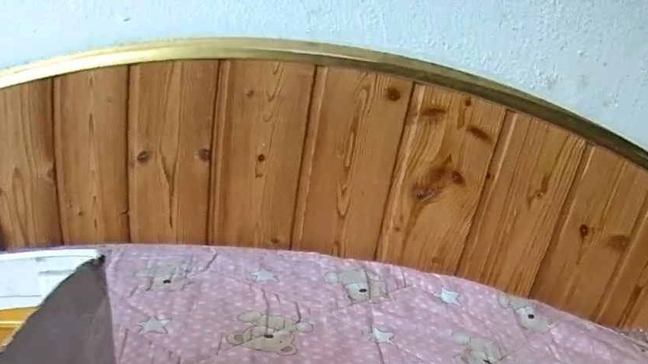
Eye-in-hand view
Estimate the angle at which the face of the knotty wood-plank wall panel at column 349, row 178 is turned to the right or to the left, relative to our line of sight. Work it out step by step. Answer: Normal (right, down, forward): x=-0.05, y=0.21, z=-0.98
Result: 0°
